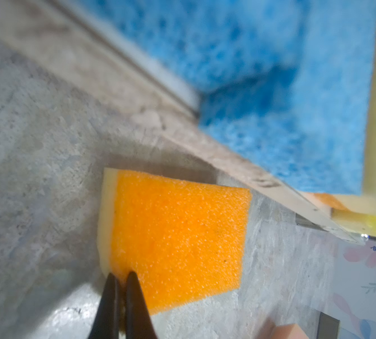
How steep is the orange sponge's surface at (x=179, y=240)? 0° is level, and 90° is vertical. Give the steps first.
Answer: Normal (right, down, forward): [0.77, 0.01, -0.63]
Up: [0.80, 0.03, -0.60]
Result: 2 deg
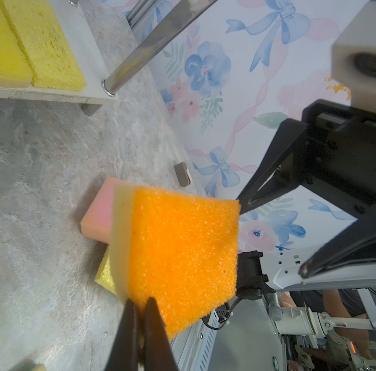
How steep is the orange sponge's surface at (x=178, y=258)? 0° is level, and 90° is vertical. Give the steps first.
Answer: Normal (right, down, forward): [0.79, -0.01, -0.61]
Up: [0.84, -0.34, -0.42]
Result: 22 deg
